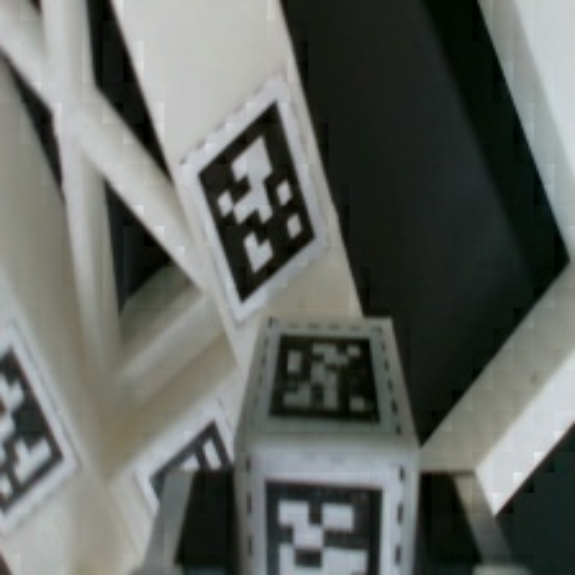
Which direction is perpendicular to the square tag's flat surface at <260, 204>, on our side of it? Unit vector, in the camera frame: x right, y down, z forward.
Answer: (0.04, 0.36, -0.93)
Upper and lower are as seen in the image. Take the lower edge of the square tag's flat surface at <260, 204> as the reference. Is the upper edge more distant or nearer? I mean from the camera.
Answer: nearer
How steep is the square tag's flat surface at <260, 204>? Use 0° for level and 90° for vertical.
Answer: 1°
